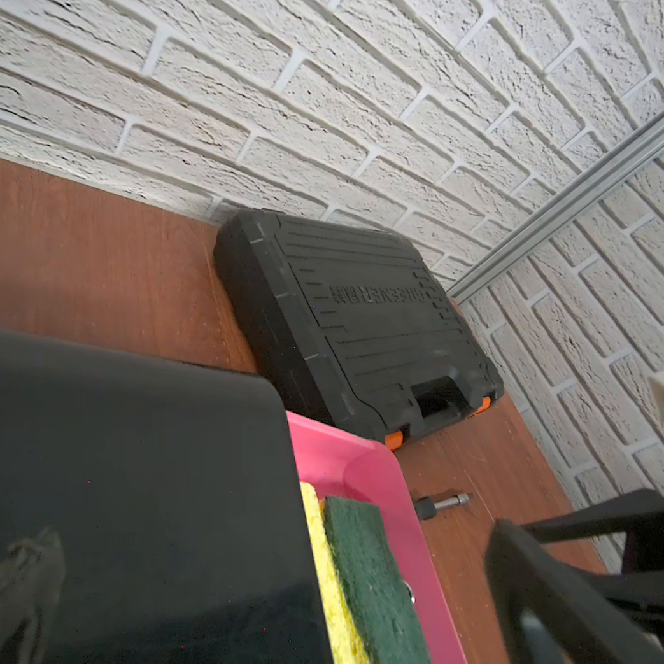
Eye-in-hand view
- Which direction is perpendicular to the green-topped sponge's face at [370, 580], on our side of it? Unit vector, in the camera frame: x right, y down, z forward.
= x=0.68, y=-0.58, z=-0.44
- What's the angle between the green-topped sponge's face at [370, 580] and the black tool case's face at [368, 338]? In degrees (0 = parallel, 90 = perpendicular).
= 8°
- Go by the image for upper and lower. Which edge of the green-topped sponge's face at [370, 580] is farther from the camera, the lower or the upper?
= the upper edge
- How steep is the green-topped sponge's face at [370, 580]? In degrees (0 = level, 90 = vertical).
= 6°
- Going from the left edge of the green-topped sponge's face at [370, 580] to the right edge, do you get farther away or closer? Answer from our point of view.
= farther away
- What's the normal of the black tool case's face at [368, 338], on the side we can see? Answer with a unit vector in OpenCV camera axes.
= x=0.63, y=-0.54, z=-0.56
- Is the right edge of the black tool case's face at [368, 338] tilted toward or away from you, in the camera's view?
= away from me
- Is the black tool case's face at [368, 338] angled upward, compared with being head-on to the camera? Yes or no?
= yes
